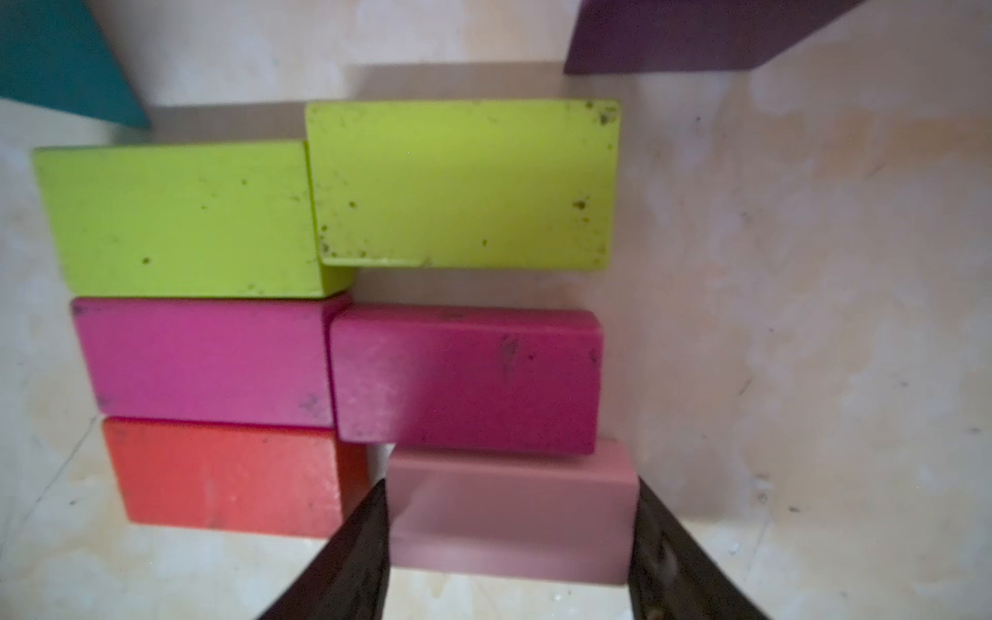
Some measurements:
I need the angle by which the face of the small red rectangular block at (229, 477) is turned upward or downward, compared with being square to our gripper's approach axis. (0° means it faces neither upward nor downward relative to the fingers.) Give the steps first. Normal (right, down, forward): (-0.07, 0.25, -0.96)
Fingers: (0.01, -0.46, 0.89)
Result: Upward by 12 degrees.
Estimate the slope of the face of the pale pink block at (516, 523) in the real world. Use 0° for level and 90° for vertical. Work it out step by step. Normal (right, down, forward): (-0.06, 0.17, -0.98)
Up: (-0.06, 0.25, -0.97)
Result: 5 degrees.
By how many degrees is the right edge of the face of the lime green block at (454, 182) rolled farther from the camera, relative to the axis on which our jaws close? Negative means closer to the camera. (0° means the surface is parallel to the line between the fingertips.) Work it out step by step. Normal (right, down, forward): (-0.07, 0.24, -0.97)
Line between the fingertips: (1.00, 0.01, -0.01)
Result: -4
